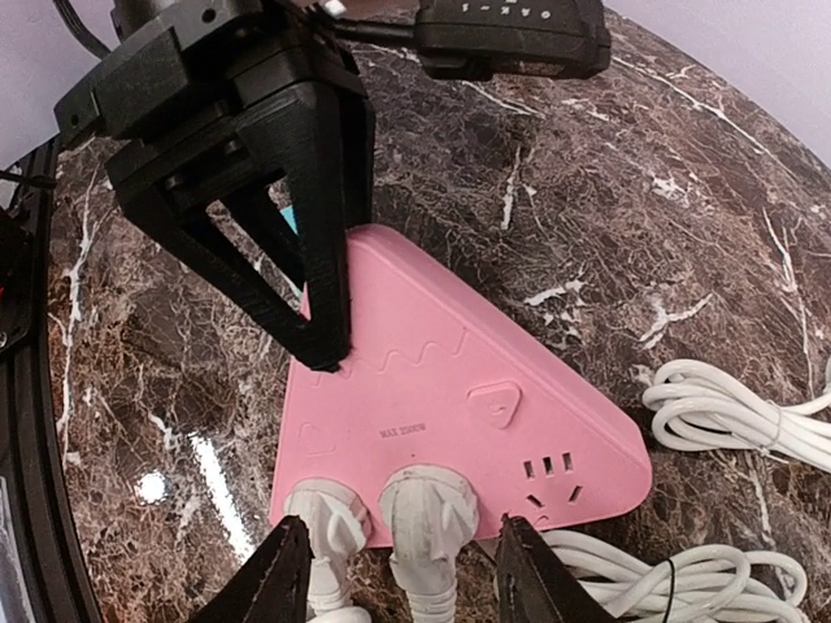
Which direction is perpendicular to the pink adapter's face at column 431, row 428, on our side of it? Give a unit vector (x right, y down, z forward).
[-0.18, 0.26, -0.95]
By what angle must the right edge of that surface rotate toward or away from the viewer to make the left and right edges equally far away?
turn it away from the viewer by 10°
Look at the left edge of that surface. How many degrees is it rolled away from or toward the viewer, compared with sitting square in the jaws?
away from the viewer by 12°
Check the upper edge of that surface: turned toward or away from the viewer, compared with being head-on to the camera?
toward the viewer
